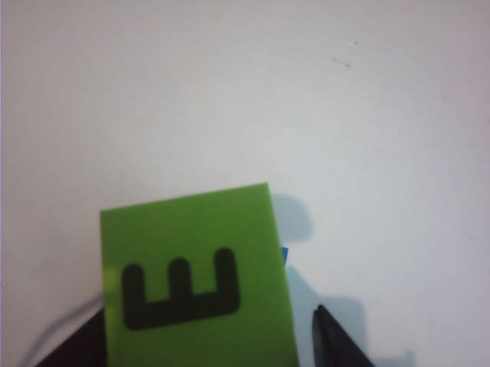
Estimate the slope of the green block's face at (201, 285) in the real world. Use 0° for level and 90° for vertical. 2°
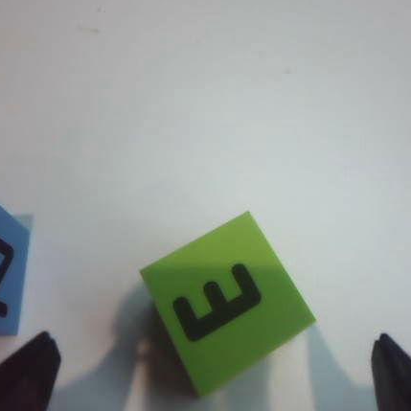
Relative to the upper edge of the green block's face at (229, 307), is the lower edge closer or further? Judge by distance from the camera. closer
